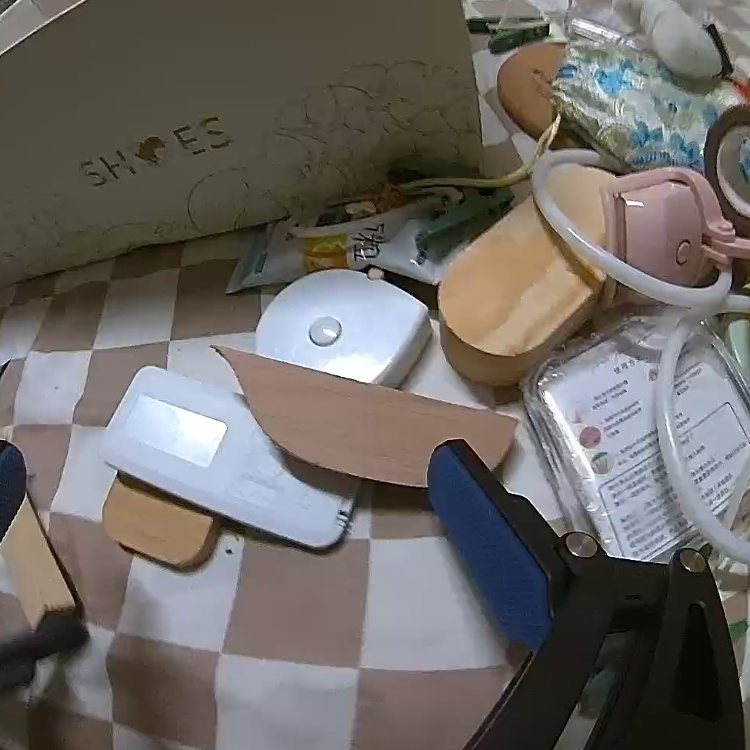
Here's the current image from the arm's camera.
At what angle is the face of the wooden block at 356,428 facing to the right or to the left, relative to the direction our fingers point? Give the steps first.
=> Normal (right, down, forward): [-0.02, -0.17, -0.98]
Fingers: [-0.29, -0.39, 0.88]
Result: 22 degrees to the left
